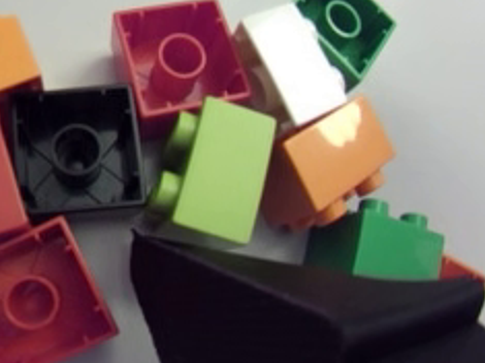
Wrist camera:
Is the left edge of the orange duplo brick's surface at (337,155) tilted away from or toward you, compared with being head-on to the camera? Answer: toward
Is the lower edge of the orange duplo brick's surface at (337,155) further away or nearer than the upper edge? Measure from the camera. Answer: nearer
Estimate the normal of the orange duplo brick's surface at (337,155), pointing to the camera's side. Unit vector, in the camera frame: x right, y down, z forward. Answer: x=0.33, y=-0.20, z=-0.92
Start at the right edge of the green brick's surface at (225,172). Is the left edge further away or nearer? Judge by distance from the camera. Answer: nearer
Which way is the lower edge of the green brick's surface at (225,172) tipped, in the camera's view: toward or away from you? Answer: toward
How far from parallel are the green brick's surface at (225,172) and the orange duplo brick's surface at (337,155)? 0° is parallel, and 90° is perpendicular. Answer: 1 deg
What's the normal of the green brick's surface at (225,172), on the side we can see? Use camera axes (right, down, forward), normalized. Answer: x=0.35, y=-0.19, z=-0.92
